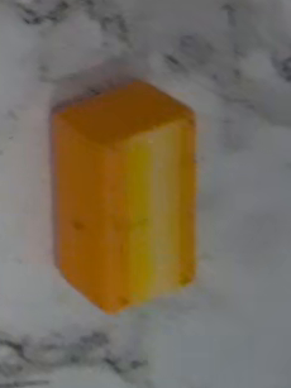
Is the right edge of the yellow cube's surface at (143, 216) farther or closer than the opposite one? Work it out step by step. Normal (right, down, forward): (0.71, 0.54, -0.46)
Result: Farther.
